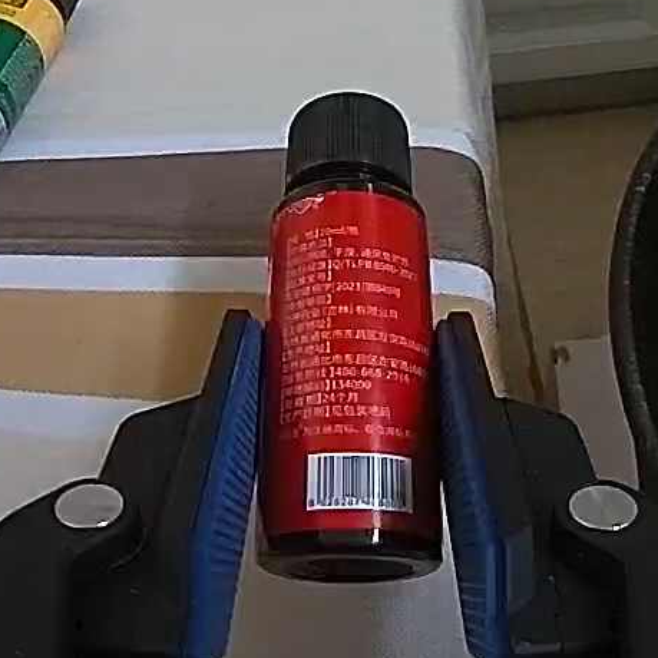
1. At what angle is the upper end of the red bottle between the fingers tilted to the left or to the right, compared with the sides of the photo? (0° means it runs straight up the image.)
left by 2 degrees
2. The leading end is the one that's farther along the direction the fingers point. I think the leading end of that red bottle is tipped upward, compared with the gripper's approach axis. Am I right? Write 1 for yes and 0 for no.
1
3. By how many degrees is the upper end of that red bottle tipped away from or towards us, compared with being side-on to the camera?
away by 28 degrees
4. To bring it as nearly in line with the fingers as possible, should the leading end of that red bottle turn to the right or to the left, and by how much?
turn it right by 2 degrees
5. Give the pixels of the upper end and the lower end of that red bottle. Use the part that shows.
(339, 92) and (354, 583)
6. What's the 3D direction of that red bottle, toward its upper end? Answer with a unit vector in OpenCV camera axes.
x=-0.02, y=-0.90, z=0.45
